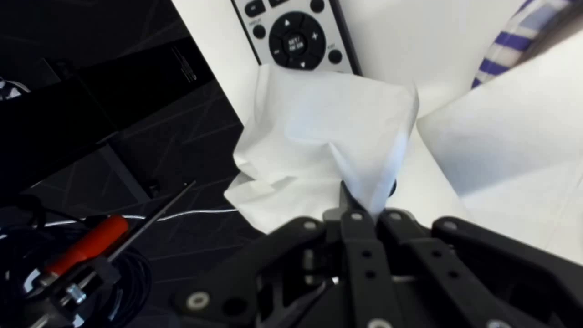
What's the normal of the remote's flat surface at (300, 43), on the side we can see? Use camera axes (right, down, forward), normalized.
x=-0.25, y=0.49, z=-0.84
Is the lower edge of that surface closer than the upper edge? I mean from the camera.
no
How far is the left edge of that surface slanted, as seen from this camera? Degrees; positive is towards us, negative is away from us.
-14
